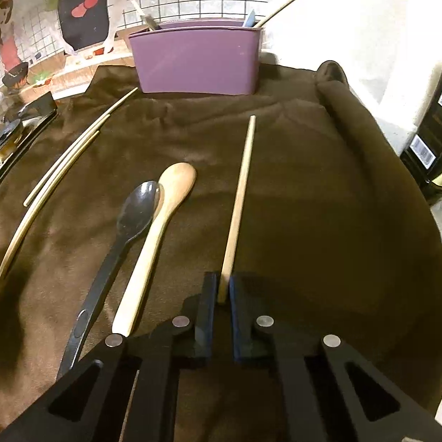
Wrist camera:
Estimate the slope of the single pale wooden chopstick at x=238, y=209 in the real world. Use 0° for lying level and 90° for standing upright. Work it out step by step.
Ends: upper x=253, y=115; lower x=220, y=303
Axis, lower to upper (right, down, forward): [0.18, -0.81, 0.55]
Up: [-0.01, -0.55, -0.83]
Result: 1 deg
